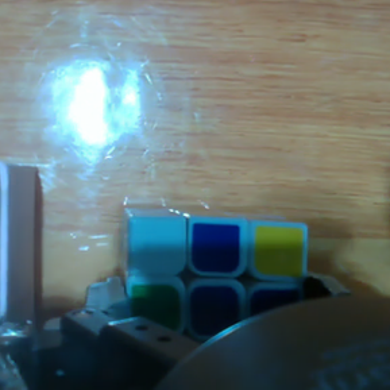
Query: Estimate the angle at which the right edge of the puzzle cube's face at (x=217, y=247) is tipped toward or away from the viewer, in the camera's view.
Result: Away from the viewer by 11 degrees
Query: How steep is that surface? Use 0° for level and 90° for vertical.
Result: 6 degrees
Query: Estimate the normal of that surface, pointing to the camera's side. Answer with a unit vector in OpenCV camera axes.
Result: x=0.15, y=-0.08, z=-0.98
